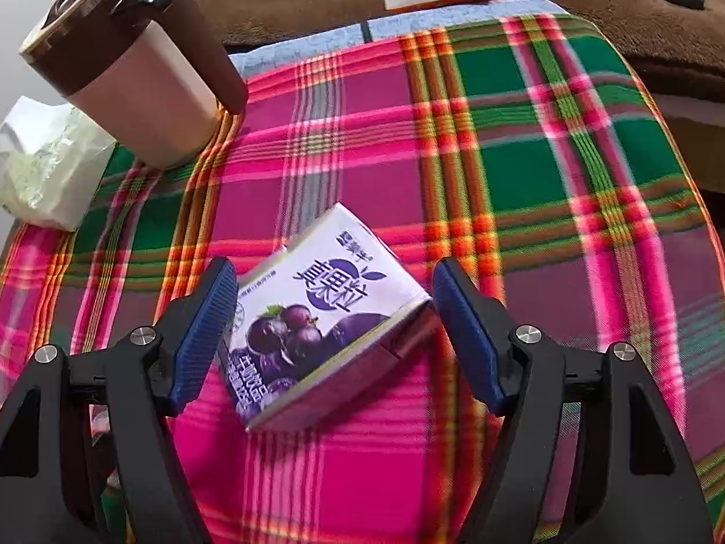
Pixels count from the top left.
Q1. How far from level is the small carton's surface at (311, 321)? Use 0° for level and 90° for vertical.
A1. 2°.

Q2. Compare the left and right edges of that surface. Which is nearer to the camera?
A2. The right edge.

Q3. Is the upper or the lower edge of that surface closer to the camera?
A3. The lower edge.

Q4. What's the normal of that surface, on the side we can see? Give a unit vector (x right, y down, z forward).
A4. [-0.22, -0.36, -0.91]

